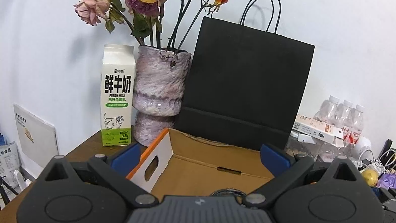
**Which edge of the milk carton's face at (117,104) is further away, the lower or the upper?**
Lower.

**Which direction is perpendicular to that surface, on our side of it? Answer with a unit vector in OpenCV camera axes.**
(0.49, 0.37, -0.79)

